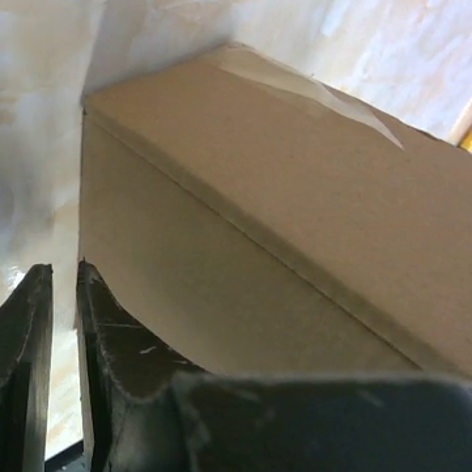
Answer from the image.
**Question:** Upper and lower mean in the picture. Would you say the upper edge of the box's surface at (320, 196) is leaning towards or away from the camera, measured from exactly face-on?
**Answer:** Away

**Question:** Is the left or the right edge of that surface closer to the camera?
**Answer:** Left

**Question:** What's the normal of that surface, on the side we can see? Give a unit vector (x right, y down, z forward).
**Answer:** [0.23, -0.71, -0.67]

